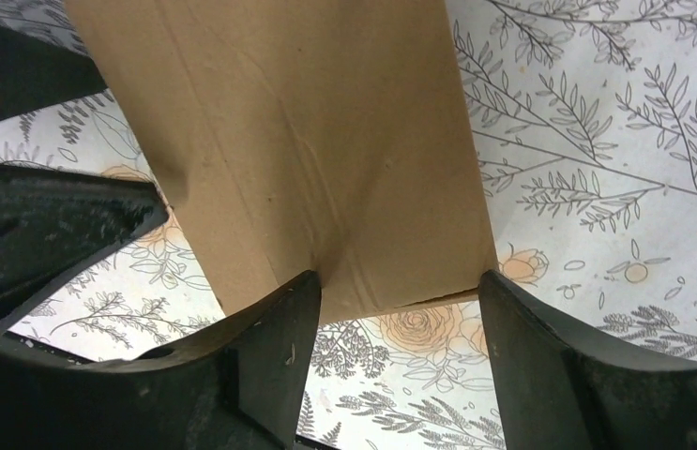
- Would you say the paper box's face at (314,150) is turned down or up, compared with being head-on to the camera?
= Down.
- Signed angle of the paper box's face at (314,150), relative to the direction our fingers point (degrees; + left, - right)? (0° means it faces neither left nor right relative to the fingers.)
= -1
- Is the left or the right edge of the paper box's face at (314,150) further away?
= The left edge.
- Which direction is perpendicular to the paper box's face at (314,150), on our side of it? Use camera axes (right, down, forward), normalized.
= [-0.11, 0.37, -0.92]
